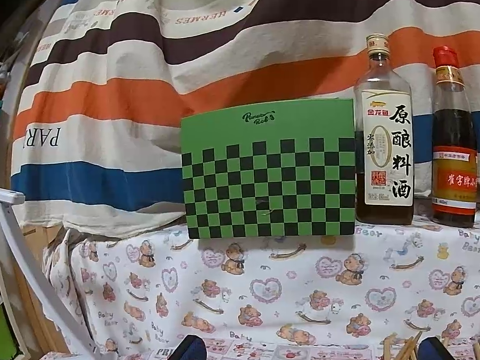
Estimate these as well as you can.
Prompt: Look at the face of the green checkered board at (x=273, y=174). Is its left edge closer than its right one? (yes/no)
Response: No

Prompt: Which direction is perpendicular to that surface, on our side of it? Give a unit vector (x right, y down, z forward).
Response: [-0.32, 0.04, -0.95]

